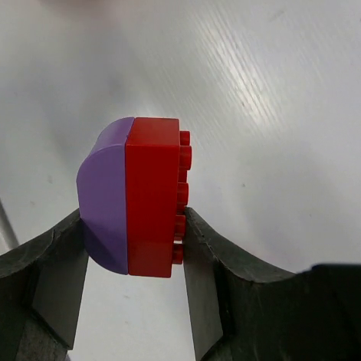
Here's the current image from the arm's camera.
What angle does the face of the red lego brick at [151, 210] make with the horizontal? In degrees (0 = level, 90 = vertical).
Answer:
29 deg
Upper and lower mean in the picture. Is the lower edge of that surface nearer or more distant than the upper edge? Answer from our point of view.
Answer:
more distant
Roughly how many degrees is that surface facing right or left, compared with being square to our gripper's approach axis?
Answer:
left by 3 deg
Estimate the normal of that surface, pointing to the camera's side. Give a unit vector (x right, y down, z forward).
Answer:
[0.04, 0.47, -0.88]
